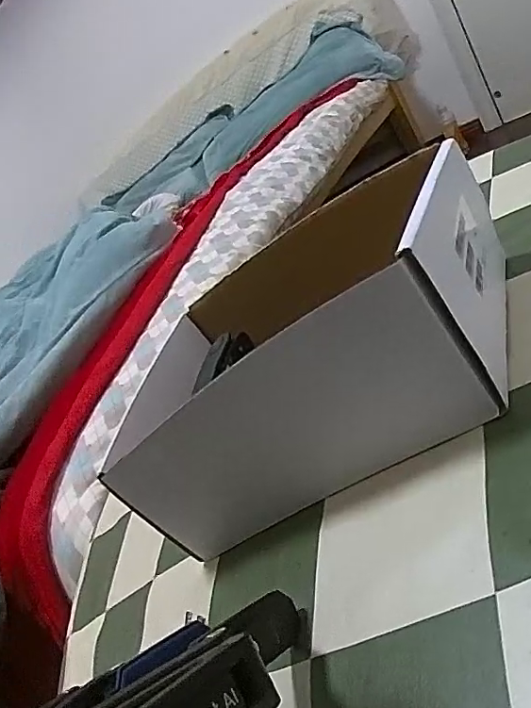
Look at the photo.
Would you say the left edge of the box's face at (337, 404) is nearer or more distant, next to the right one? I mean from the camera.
More distant
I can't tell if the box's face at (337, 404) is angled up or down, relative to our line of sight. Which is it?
Down
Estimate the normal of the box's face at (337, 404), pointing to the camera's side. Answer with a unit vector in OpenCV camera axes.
[-0.26, 0.60, -0.76]
